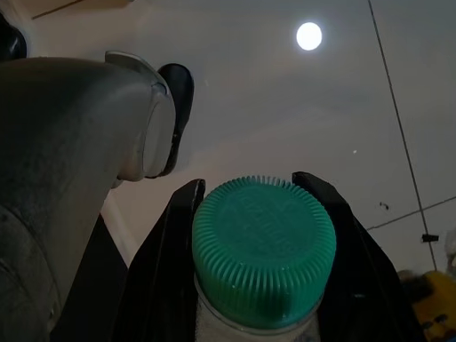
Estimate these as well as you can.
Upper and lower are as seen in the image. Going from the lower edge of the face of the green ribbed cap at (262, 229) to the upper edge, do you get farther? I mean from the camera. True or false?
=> true
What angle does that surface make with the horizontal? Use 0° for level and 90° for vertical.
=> 60 degrees
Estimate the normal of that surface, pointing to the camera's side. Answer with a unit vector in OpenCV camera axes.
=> [0.03, -0.68, -0.73]
